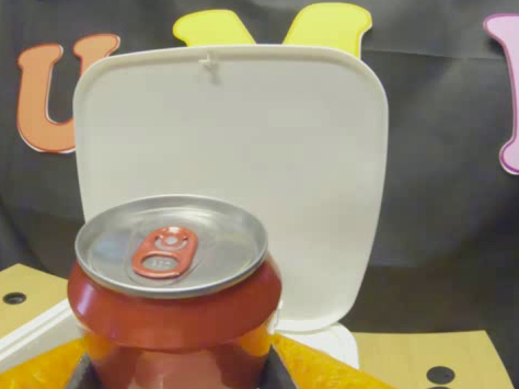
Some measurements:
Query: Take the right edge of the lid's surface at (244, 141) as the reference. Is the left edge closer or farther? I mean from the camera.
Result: Farther
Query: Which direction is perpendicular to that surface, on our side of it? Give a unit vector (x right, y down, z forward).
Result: x=-0.16, y=0.26, z=-0.95
